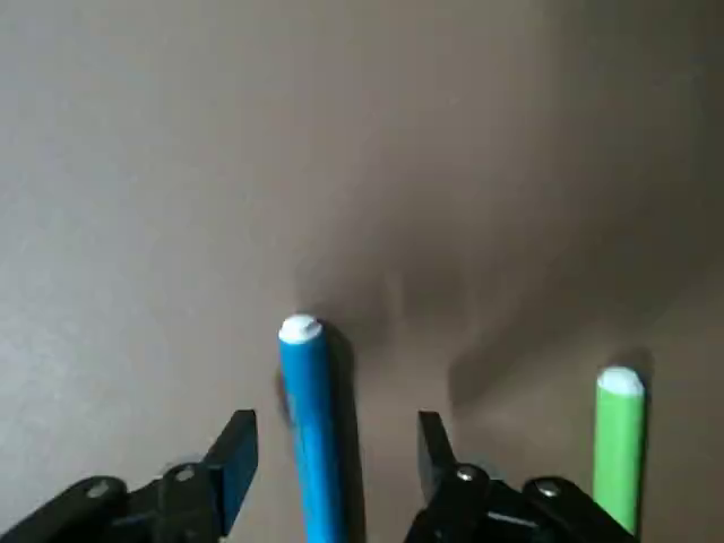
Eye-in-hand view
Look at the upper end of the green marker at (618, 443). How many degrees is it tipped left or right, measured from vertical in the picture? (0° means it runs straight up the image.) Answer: right by 2°
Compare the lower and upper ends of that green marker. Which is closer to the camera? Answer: upper
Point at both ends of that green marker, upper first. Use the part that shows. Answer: (621, 367) and (615, 528)
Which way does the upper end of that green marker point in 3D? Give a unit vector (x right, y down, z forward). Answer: x=-0.13, y=-0.95, z=-0.28
